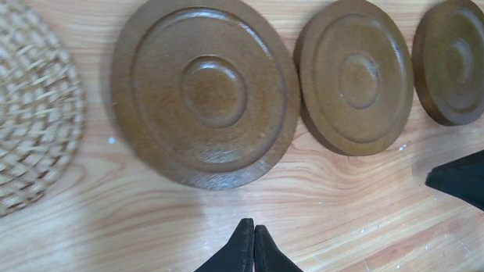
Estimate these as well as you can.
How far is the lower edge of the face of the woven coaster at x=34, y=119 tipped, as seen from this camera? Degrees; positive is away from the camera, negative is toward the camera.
-7
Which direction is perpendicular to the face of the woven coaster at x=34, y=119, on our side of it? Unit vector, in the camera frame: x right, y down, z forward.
[0.39, -0.09, -0.91]
